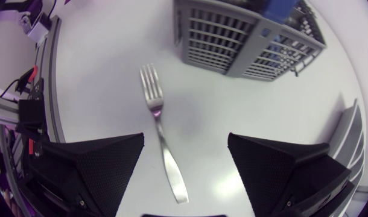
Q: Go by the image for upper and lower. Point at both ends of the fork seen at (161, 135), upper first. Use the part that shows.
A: (146, 64) and (183, 203)
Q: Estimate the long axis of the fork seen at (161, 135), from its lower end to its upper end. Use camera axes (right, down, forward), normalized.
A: x=-0.26, y=-0.95, z=0.17
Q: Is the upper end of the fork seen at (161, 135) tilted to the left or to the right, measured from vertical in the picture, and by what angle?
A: 15 degrees left
